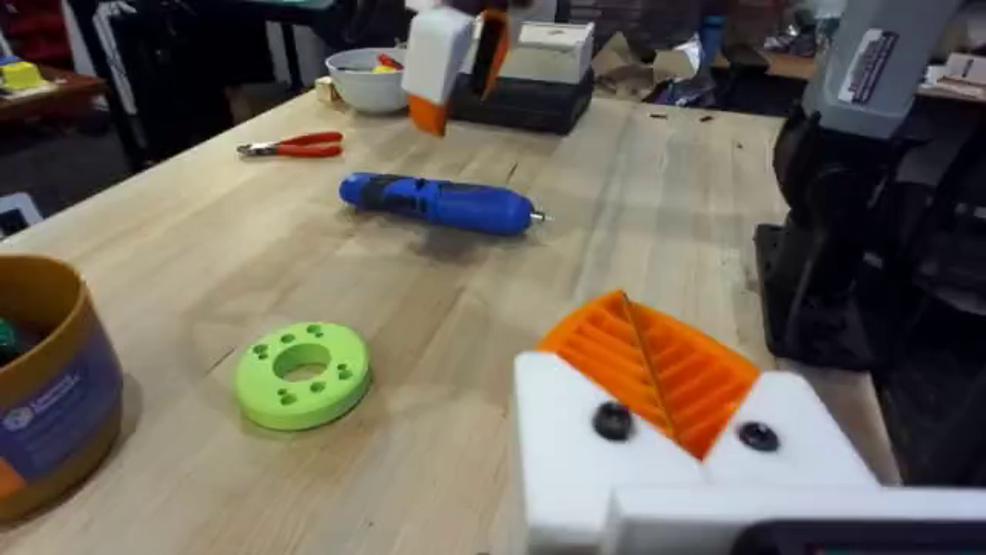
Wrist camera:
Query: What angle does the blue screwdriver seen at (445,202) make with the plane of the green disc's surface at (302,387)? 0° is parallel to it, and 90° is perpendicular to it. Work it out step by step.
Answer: Ends: right (545,220); left (340,183)
Axis, left to right (right, down, forward): x=0.93, y=0.20, z=-0.32
Other normal: x=0.01, y=-0.81, z=-0.58
Result: 2 degrees
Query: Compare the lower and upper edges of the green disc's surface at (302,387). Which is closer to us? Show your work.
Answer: Normal (right, down, forward): x=0.01, y=-0.81, z=-0.58
Result: lower
